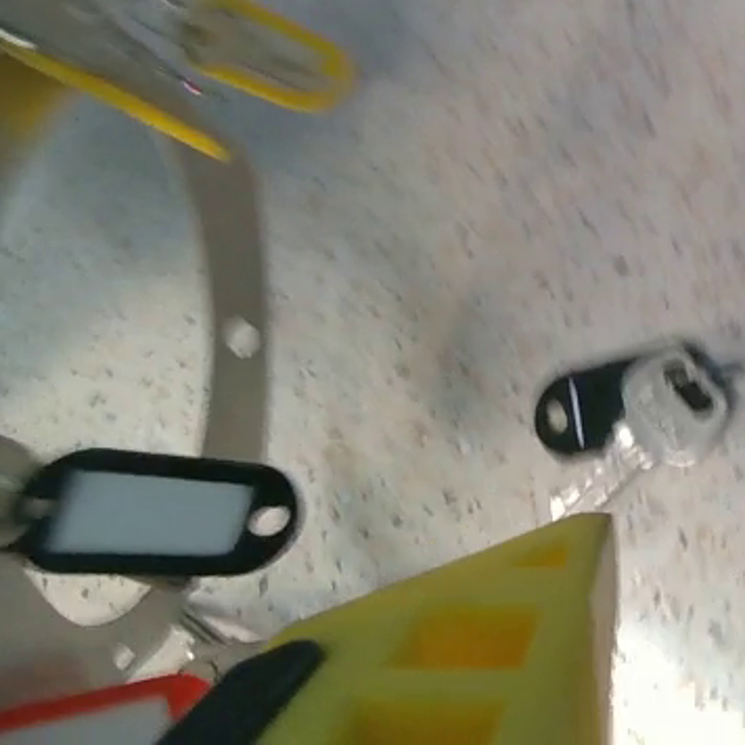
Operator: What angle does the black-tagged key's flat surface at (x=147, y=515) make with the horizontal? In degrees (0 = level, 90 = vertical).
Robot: 53°
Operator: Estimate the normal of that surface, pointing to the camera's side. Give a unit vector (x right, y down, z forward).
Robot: [0.18, 0.05, -0.98]
